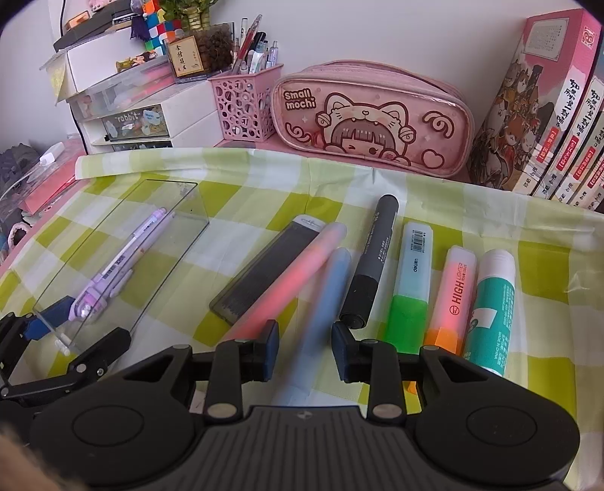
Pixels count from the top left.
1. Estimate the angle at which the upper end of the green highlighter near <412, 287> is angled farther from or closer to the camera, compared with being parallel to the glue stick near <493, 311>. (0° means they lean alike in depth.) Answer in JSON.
{"direction": "closer", "degrees": 1}
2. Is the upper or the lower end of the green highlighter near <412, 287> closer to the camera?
the lower end
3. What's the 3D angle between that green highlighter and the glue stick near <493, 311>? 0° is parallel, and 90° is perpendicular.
10°
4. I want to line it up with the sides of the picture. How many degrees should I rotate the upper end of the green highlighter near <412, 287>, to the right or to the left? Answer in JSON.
{"turn": "left", "degrees": 8}
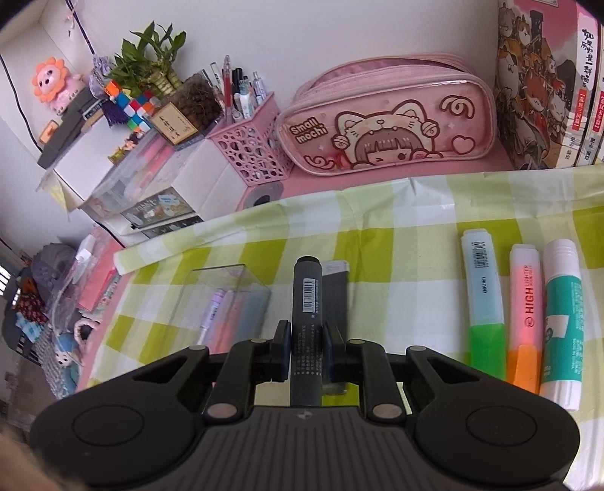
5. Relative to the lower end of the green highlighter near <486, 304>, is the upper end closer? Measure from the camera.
no
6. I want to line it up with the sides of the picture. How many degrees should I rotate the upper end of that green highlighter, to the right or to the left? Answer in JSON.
{"turn": "right", "degrees": 4}
